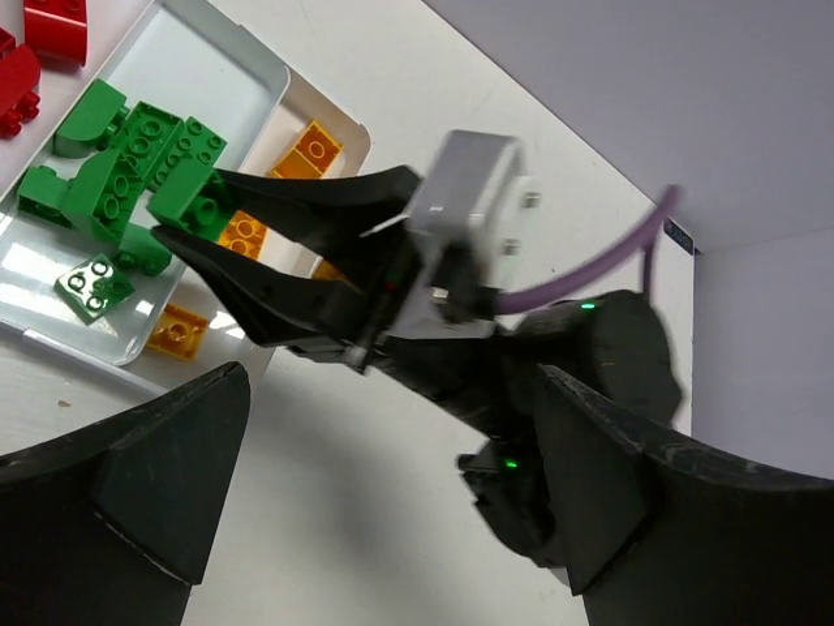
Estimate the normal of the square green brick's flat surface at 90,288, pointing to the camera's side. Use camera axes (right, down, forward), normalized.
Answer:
x=0.63, y=-0.07, z=-0.77
